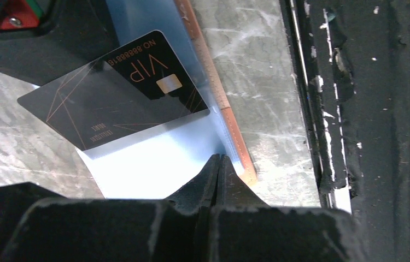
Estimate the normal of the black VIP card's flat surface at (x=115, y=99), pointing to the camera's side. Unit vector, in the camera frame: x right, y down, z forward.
(0.04, 0.66, -0.75)
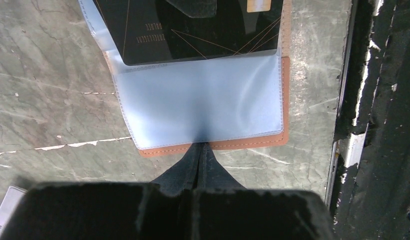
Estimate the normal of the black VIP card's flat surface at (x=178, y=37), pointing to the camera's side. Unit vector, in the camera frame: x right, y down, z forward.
(-0.05, 0.70, -0.71)
